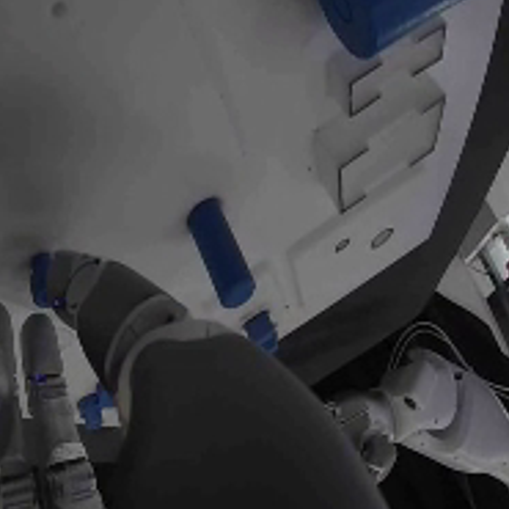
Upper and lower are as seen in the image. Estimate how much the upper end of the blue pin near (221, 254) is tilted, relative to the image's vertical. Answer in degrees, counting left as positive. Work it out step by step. Ends: upper (197, 204); lower (243, 304)
Result: 24
